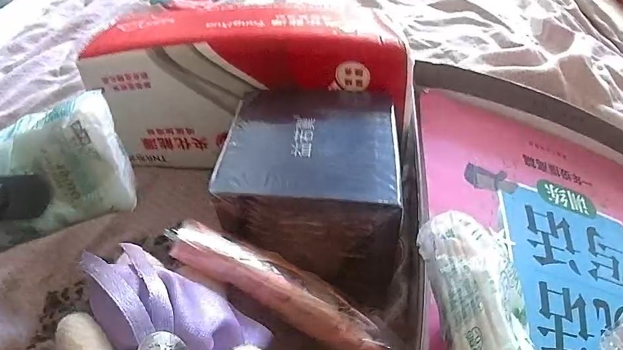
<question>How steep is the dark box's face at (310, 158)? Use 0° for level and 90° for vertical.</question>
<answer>6 degrees</answer>
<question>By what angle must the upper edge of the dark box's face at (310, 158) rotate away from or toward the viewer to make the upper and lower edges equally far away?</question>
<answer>turn it 49 degrees toward the viewer</answer>
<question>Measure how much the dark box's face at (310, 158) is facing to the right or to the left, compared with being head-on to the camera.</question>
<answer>6 degrees to the left</answer>
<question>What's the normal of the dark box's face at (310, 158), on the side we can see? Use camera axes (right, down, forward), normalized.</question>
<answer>[-0.06, -0.73, -0.68]</answer>
